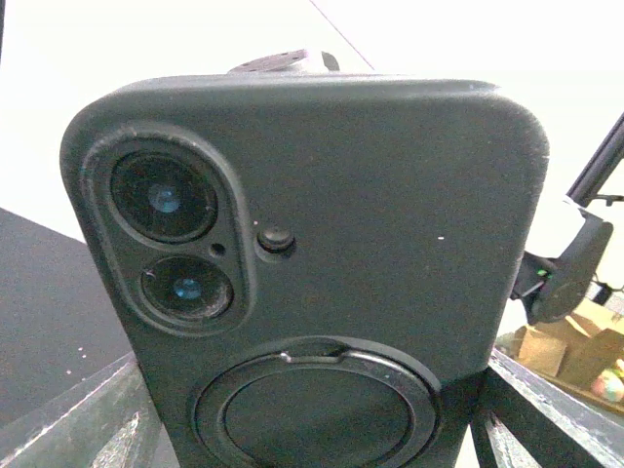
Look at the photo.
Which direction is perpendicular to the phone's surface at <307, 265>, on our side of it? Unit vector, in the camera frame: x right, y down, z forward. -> (0.04, 0.46, -0.89)
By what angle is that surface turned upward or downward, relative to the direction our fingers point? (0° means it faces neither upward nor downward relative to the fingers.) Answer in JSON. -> {"direction": "down", "degrees": 2}
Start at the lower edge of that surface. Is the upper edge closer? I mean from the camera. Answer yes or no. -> Yes.
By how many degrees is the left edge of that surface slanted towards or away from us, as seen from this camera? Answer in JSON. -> {"direction": "towards", "degrees": 2}
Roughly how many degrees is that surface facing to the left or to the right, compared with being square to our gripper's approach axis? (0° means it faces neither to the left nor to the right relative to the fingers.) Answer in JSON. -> {"direction": "right", "degrees": 3}
